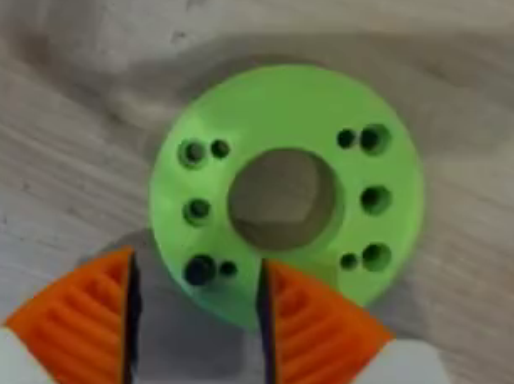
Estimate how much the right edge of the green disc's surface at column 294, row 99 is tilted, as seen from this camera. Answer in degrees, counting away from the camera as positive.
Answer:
6
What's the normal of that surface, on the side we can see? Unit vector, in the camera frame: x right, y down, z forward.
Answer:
x=0.04, y=0.06, z=-1.00
